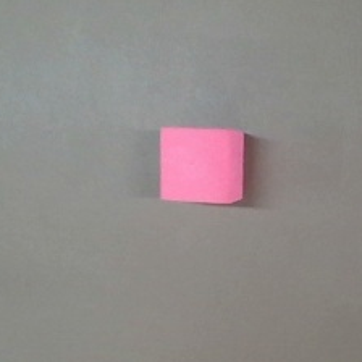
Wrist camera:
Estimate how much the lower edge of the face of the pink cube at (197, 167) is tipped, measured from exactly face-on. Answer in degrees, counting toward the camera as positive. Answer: -1
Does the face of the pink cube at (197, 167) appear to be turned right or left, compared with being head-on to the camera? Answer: left
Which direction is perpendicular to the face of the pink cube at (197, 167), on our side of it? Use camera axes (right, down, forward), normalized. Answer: [-0.27, 0.04, -0.96]
